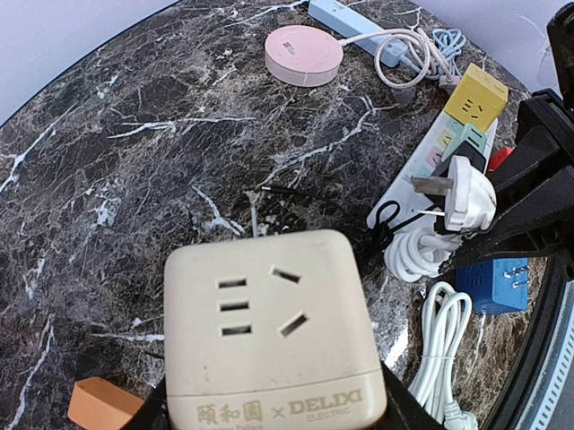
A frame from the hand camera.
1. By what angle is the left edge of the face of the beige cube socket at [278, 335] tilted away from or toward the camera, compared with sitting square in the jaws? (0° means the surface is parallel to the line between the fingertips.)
3° toward the camera
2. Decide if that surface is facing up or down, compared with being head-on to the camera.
up
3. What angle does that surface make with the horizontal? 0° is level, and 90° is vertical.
13°
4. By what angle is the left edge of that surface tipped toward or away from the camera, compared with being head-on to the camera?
1° toward the camera
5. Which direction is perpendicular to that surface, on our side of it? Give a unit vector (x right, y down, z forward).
x=0.04, y=-0.56, z=-0.83
